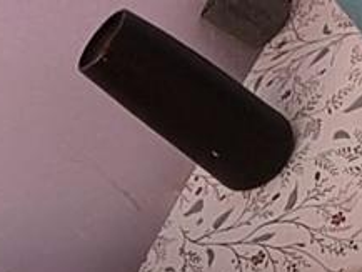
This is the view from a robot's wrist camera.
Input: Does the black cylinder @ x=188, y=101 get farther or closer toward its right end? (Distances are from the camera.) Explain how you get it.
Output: Ends: right x=280, y=172; left x=93, y=36
Axis, left to right (right, down, forward): x=0.75, y=0.54, z=0.39
Result: Farther.
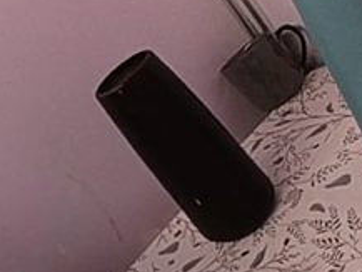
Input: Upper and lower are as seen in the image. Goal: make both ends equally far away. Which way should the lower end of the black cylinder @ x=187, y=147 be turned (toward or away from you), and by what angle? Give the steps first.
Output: Ends: lower x=256, y=229; upper x=117, y=67
Axis, upper to lower (right, down, forward): x=0.61, y=0.72, z=0.33
Result: Turn it 21° toward me.
